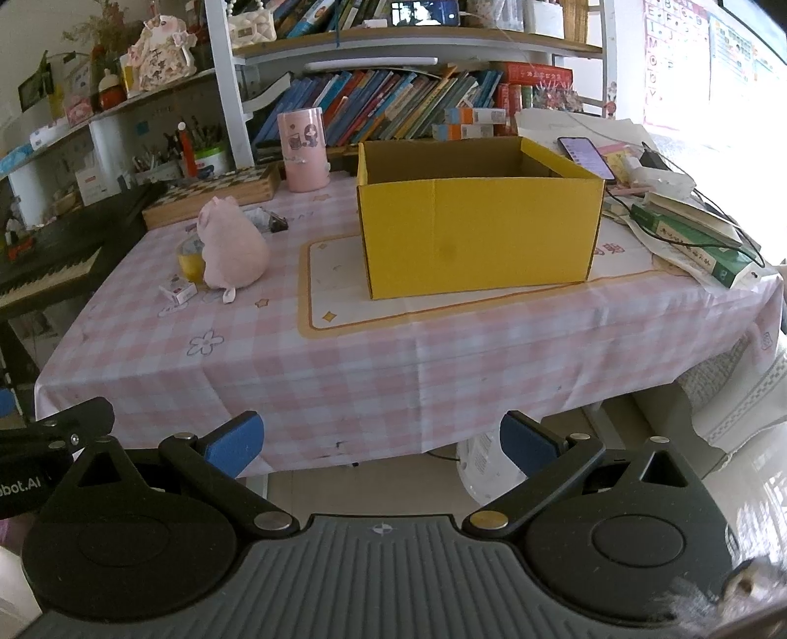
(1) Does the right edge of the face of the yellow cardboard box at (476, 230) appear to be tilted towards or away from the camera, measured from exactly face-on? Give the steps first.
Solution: Normal (right, down, forward): x=0.08, y=0.62, z=-0.78
Result: away from the camera
